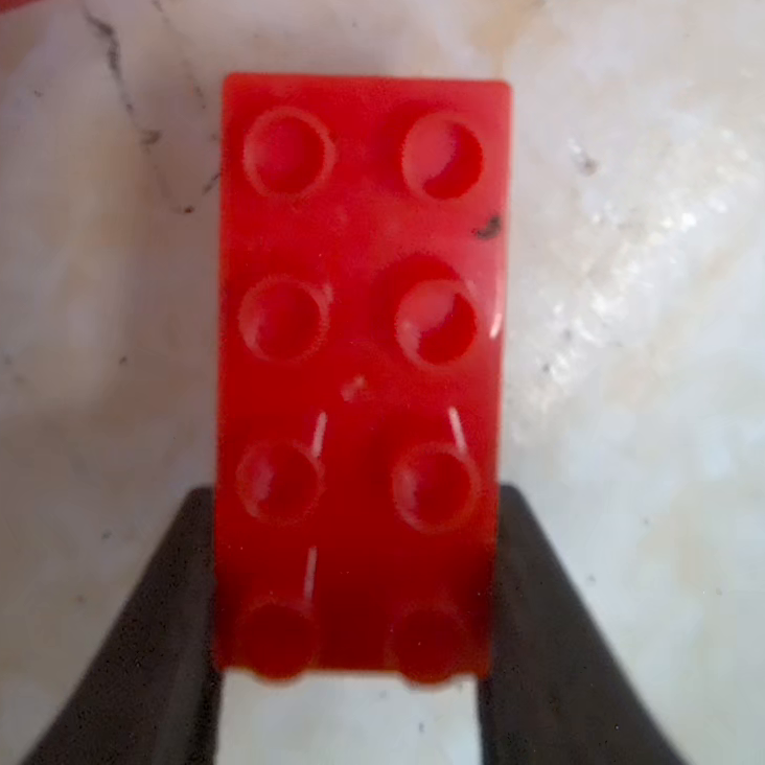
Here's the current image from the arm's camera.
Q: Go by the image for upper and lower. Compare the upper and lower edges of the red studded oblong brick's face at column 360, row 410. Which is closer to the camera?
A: Upper
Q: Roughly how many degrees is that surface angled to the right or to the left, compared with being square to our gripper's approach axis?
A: Right by 1 deg
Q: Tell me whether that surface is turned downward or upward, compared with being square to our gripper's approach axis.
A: Up
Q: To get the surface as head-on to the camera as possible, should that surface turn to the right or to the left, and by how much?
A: Turn it left by 2 deg
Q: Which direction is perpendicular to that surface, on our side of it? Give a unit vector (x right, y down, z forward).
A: (0.06, 0.34, -0.94)
